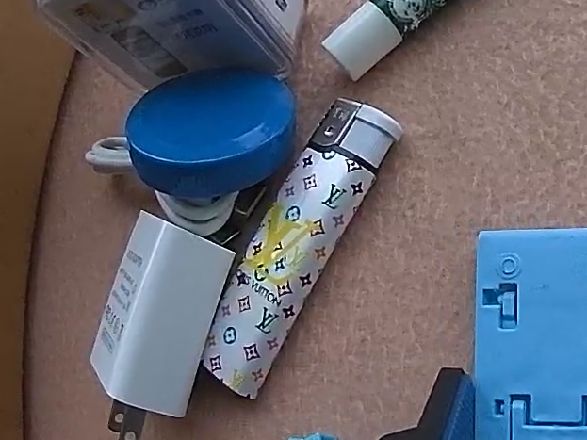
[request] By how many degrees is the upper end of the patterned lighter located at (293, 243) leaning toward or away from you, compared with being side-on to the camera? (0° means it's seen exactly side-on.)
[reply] 3 degrees toward
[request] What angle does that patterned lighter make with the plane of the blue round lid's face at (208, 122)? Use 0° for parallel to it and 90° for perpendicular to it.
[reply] 36 degrees
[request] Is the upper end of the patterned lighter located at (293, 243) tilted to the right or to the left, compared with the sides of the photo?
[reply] right
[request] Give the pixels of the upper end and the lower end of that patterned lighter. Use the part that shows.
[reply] (375, 107) and (220, 384)
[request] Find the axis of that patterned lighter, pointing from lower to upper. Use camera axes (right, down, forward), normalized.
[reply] (0.51, -0.86, -0.01)
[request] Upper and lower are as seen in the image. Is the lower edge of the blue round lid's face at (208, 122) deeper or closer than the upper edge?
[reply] closer
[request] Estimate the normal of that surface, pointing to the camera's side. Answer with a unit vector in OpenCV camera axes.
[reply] (-0.06, -0.70, -0.71)
